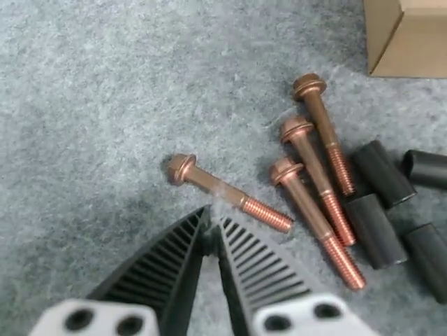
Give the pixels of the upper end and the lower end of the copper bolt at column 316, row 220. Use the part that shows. column 278, row 160 and column 360, row 289
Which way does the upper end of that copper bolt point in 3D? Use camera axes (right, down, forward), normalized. [-0.47, -0.84, 0.28]
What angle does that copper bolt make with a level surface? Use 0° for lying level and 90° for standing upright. 5°
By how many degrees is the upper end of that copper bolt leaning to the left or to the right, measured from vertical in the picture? left by 32°
